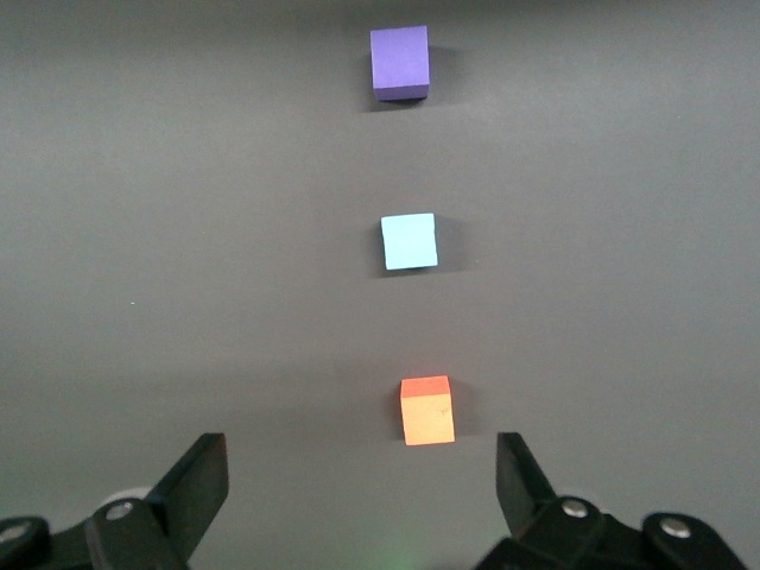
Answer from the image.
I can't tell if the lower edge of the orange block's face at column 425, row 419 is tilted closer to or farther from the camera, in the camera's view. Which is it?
farther from the camera
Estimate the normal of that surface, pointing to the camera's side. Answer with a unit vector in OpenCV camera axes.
(-0.05, 0.13, -0.99)
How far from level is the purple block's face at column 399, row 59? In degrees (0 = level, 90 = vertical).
2°
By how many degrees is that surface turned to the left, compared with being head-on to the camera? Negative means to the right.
2
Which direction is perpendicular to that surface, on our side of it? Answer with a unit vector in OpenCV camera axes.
(-0.08, 0.19, -0.98)
